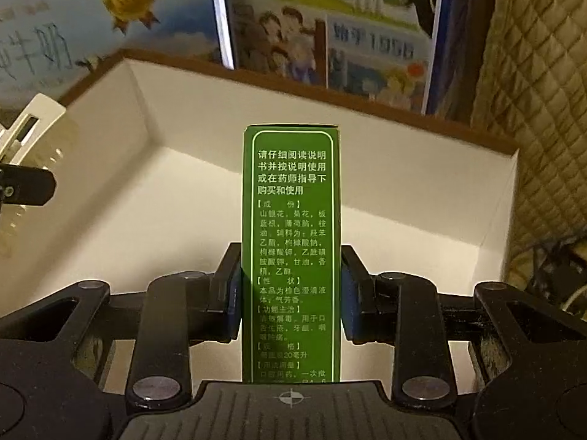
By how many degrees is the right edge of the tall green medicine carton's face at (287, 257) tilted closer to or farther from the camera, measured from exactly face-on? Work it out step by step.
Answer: Normal (right, down, forward): (0.06, -0.07, -1.00)
Result: 3 deg farther.
